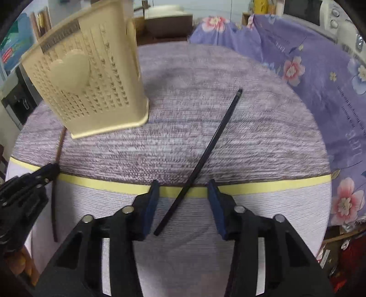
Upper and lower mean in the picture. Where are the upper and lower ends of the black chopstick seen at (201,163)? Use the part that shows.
(241,88) and (155,235)

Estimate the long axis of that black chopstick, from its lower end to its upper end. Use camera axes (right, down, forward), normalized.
[0.51, -0.73, 0.45]

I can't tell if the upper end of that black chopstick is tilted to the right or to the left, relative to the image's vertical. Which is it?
right

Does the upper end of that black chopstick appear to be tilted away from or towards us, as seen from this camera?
away

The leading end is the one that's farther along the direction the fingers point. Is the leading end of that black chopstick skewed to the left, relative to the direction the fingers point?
no

